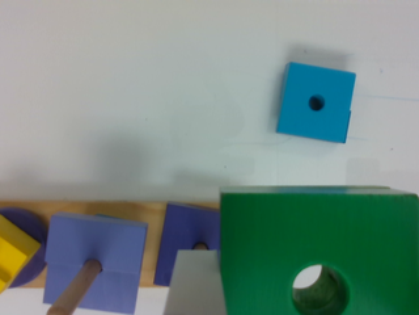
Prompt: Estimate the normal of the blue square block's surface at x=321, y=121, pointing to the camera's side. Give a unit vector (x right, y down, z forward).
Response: [0.03, 0.06, -1.00]

